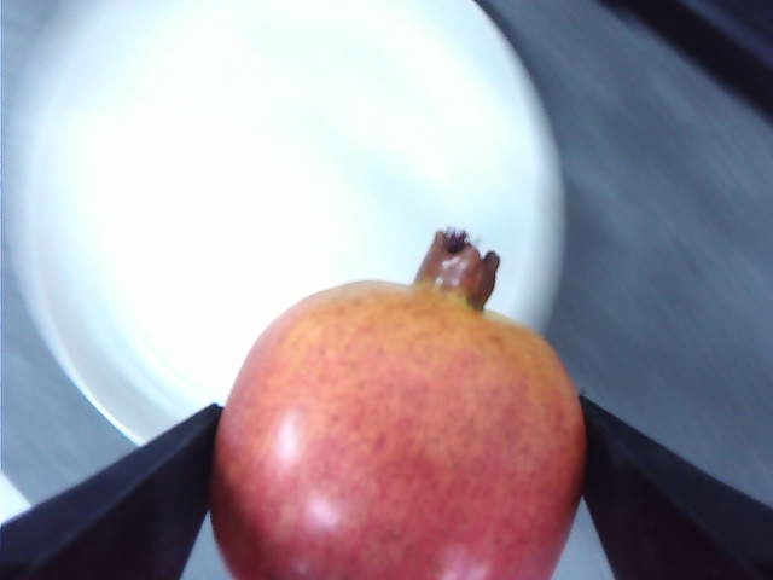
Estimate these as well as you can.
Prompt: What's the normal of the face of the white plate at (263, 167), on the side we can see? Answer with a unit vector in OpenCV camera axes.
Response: [-0.17, 0.00, -0.98]

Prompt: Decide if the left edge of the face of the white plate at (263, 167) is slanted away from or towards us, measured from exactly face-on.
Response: Away

